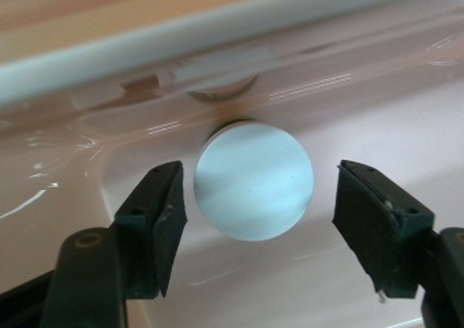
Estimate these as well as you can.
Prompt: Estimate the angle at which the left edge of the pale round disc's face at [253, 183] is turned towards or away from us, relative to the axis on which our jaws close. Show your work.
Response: Normal (right, down, forward): (-0.01, 0.12, -0.99)
Line between the fingertips: (1.00, 0.00, 0.00)
Result: 0°

